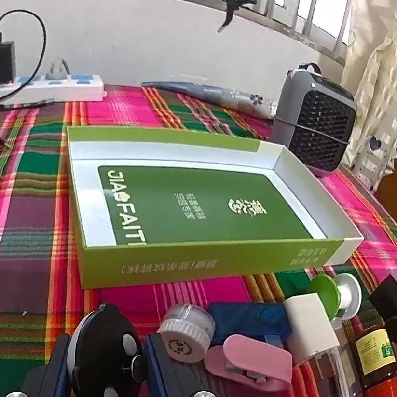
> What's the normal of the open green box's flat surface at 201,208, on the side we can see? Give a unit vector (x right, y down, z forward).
[0.30, -0.78, -0.55]
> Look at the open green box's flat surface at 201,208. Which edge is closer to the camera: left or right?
left
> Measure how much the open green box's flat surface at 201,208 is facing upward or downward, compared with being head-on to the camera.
up by 53 deg
